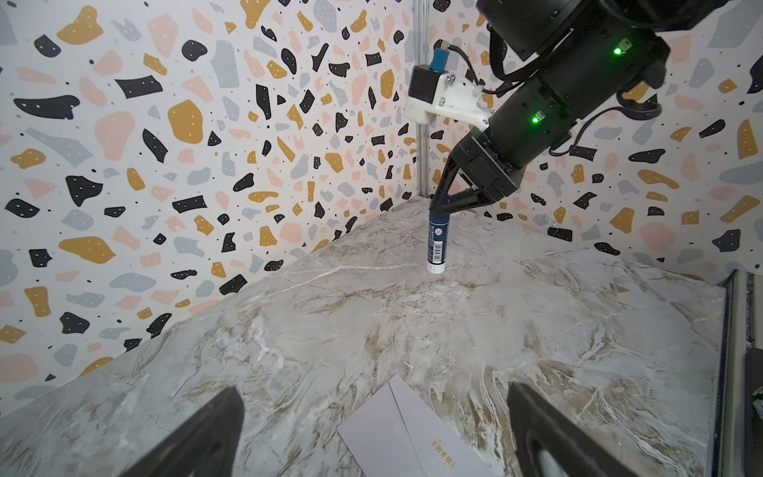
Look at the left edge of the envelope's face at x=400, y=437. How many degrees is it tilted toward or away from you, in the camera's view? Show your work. Normal (right, down, forward): (-0.10, -0.84, -0.53)
Result: away by 3 degrees
